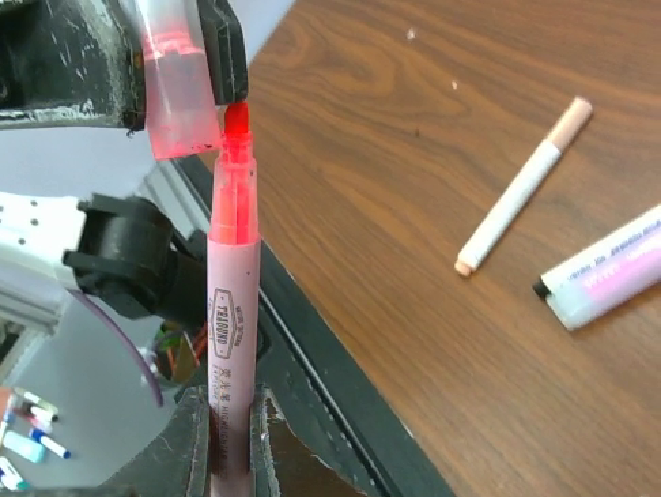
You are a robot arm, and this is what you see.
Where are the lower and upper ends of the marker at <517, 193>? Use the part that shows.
<459, 273> and <586, 100>

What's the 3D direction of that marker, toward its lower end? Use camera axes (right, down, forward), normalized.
(-0.56, 0.83, -0.03)

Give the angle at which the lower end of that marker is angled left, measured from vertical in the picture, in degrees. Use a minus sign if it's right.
36

